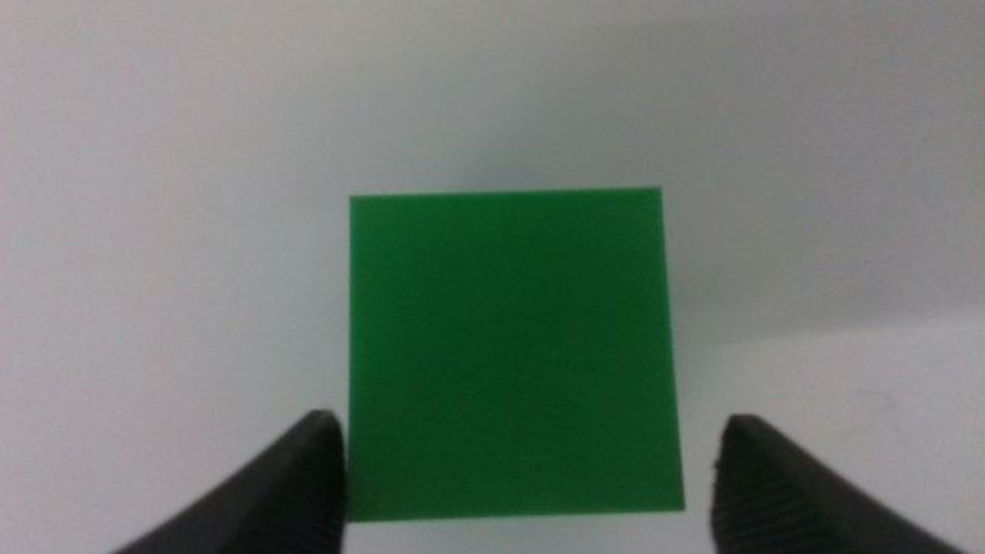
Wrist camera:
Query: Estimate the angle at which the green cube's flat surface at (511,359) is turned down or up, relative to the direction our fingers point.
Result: up by 30°
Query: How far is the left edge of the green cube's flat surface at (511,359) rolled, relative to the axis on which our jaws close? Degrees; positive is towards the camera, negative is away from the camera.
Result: 0
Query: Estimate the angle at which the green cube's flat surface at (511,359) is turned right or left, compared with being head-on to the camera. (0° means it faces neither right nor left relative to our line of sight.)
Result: right by 2°
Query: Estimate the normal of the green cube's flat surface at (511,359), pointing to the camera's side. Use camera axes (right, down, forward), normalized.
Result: x=0.01, y=-0.17, z=-0.99
